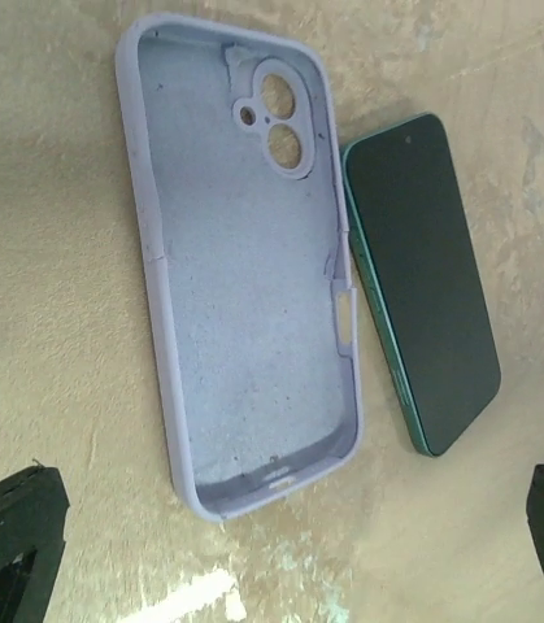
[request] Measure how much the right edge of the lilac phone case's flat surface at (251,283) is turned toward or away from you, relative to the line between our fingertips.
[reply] 40° away from me
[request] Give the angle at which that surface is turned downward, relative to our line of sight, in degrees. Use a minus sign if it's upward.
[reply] -3
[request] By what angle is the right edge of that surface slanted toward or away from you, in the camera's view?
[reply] 34° away from me
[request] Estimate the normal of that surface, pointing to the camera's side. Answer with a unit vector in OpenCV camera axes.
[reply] [0.60, 0.00, -0.80]
